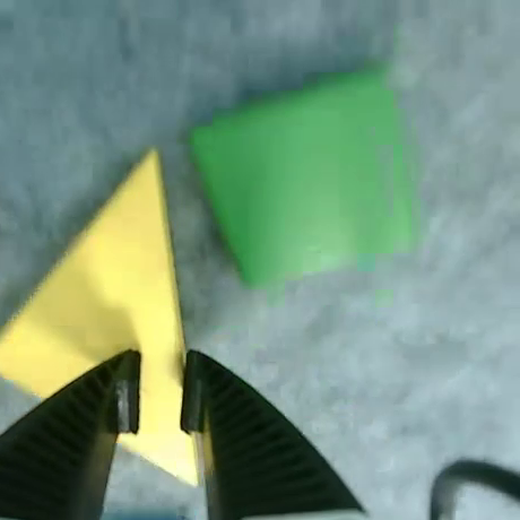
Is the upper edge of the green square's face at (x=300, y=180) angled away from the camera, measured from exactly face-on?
nope

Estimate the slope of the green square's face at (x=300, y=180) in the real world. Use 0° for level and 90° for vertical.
0 degrees

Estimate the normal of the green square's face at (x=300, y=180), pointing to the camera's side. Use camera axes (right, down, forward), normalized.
(0.07, 0.53, -0.85)

